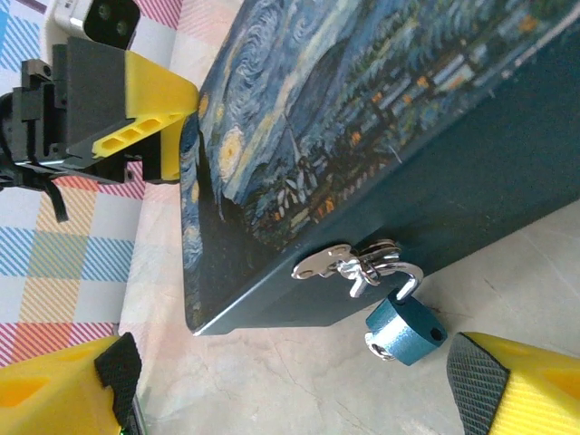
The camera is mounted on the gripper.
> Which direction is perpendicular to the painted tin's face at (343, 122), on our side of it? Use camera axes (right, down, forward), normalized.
x=-0.82, y=-0.14, z=-0.55
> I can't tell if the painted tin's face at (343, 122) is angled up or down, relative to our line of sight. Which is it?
Up
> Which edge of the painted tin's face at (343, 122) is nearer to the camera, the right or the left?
The right edge
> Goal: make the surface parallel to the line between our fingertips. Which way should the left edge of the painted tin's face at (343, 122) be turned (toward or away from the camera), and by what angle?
Turn it toward the camera by 55°
